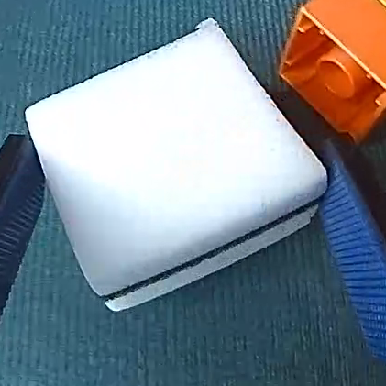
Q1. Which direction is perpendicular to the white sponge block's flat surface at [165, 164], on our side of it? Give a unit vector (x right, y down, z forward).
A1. (-0.02, -0.35, -0.94)

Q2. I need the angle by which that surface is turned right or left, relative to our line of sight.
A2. left by 4°

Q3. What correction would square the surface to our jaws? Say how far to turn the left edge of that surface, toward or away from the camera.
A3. turn it toward the camera by 3°

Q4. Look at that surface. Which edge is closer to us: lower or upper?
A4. the lower edge

